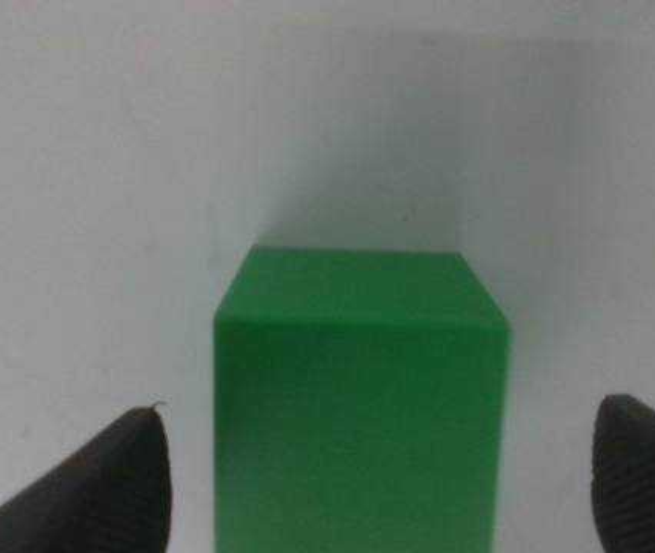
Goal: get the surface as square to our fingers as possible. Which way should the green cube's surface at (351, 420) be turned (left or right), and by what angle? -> turn it 5° left
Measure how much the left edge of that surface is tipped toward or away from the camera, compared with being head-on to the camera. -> 5° toward the camera
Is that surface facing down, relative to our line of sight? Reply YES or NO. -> YES
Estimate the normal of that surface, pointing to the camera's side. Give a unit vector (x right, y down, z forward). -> x=0.04, y=0.23, z=-0.97
